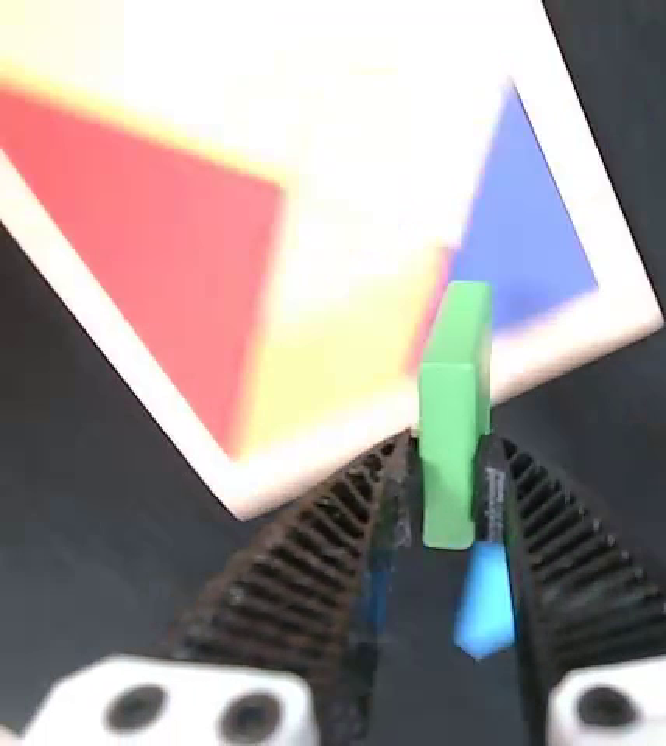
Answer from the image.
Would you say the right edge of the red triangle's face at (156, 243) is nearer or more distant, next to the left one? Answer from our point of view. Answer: Nearer
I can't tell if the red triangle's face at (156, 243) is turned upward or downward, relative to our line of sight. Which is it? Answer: Downward
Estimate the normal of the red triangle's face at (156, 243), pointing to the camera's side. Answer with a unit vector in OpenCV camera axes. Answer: x=-0.14, y=0.42, z=-0.89
